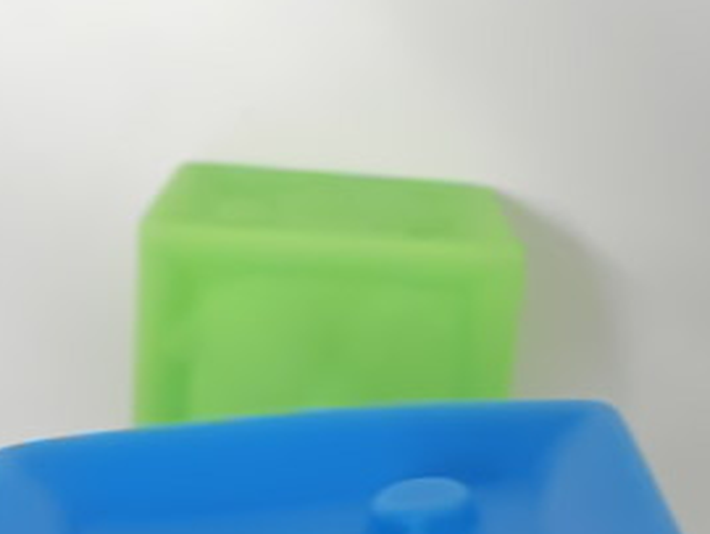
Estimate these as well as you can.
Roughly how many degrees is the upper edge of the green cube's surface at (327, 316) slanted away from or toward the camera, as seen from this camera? Toward by 16°
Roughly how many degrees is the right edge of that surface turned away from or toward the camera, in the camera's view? Away by 1°
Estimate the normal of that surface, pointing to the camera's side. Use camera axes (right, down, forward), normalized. x=0.03, y=0.25, z=-0.97
